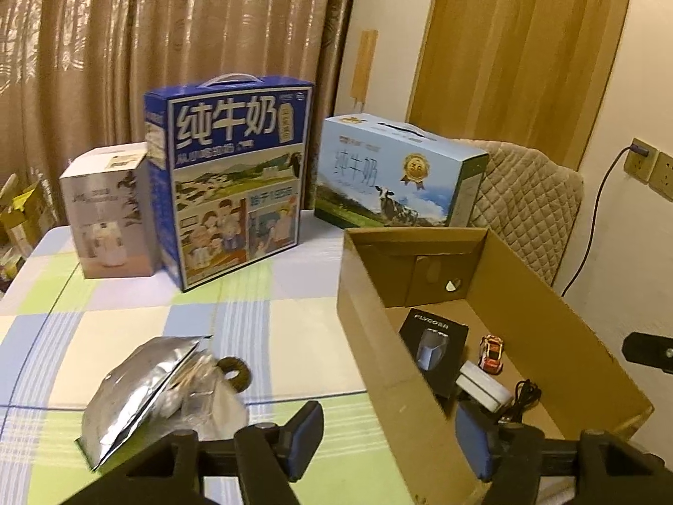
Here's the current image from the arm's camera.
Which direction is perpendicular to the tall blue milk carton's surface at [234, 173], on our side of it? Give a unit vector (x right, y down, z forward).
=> [0.68, 0.44, -0.59]
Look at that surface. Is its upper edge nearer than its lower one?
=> Yes.
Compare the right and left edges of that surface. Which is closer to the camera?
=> The left edge.
